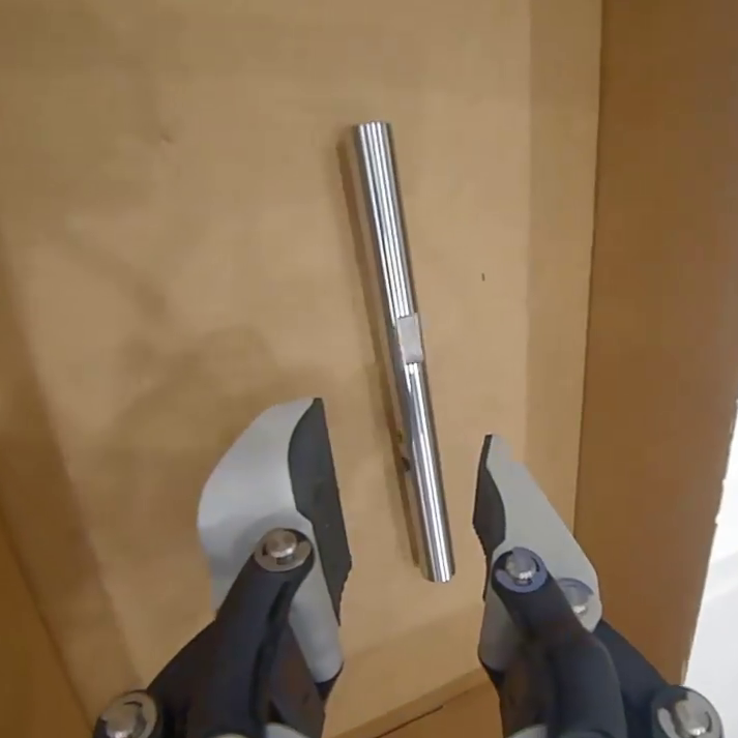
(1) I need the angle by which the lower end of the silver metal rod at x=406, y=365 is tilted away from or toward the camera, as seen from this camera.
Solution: away from the camera by 17°
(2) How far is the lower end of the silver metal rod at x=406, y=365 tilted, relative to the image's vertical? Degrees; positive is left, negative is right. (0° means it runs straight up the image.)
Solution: -8
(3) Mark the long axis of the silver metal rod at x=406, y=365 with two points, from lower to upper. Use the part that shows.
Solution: x=437, y=582 and x=370, y=122
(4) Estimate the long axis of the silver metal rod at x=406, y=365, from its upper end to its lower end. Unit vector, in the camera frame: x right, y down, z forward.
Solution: [0.17, 0.96, 0.24]
